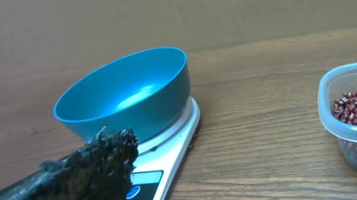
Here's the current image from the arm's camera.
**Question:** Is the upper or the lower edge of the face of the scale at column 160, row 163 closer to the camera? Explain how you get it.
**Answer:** Normal (right, down, forward): [-0.32, -0.77, -0.55]
Result: the lower edge

